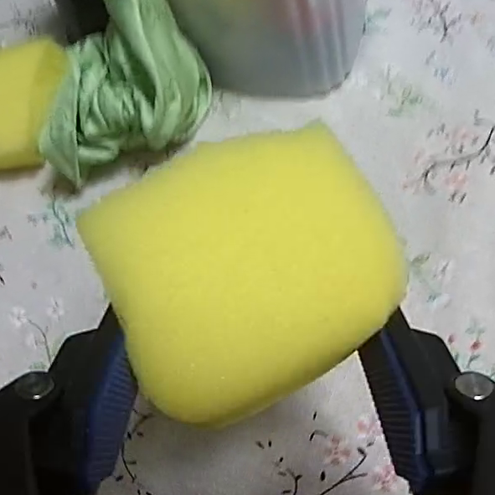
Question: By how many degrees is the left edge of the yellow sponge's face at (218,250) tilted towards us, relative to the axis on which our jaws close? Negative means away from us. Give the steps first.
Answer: Normal (right, down, forward): (-0.12, -0.50, -0.86)
Line between the fingertips: (1.00, 0.00, 0.00)
Result: -7

